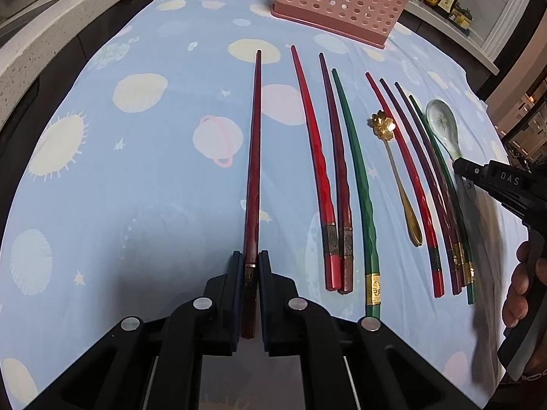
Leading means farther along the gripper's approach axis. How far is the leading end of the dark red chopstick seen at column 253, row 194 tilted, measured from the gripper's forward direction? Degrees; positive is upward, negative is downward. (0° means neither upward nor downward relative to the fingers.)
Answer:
49
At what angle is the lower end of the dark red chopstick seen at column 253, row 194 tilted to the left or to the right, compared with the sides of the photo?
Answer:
2 deg to the left.
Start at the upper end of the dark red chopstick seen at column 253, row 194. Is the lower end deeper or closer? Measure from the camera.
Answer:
Closer.
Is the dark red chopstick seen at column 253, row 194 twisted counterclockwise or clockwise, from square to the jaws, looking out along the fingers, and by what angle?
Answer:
3 deg clockwise.
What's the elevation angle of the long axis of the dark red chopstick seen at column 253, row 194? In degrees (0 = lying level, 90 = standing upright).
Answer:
1 deg.
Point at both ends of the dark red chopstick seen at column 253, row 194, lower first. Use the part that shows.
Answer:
column 247, row 338 and column 258, row 50
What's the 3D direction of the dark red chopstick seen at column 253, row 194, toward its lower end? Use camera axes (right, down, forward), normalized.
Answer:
x=0.00, y=0.92, z=-0.40
